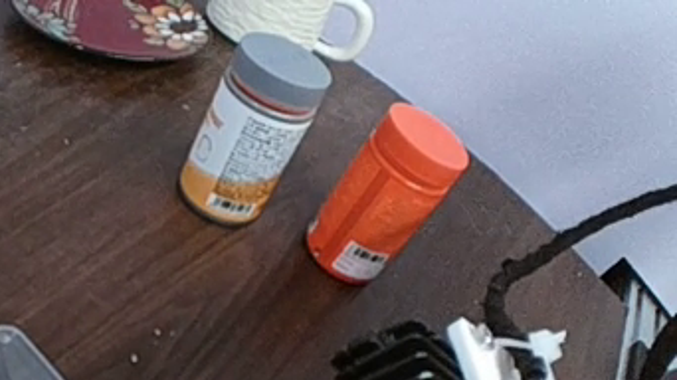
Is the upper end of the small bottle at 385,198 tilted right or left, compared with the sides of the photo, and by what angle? 39° right
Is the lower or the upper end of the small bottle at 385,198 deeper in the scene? Lower
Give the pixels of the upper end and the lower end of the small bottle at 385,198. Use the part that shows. 445,125 and 326,270
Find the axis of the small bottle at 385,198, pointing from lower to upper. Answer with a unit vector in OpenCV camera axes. [0.52, -0.69, -0.50]
